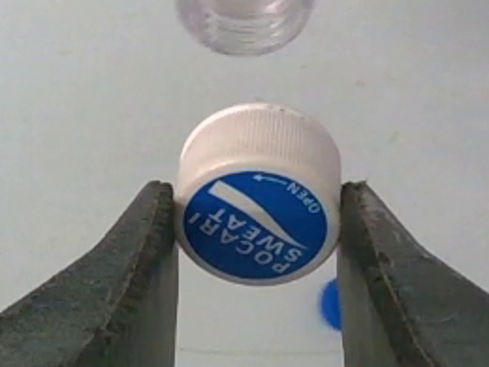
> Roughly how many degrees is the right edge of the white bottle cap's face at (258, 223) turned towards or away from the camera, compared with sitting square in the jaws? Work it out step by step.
Normal (right, down, forward): [-0.02, 0.52, -0.86]
Line between the fingertips: [1.00, -0.01, -0.03]
Result: 0 deg
